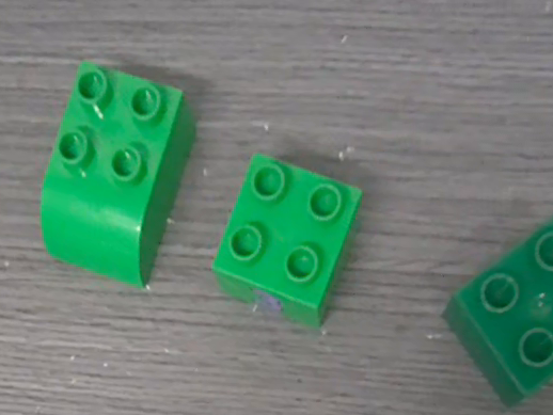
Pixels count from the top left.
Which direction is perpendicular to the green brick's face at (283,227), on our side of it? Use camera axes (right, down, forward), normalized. (-0.16, -0.41, -0.90)
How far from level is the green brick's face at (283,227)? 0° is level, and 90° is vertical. 3 deg
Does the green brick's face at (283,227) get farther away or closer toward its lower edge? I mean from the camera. closer
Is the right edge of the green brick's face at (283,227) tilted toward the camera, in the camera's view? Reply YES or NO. YES
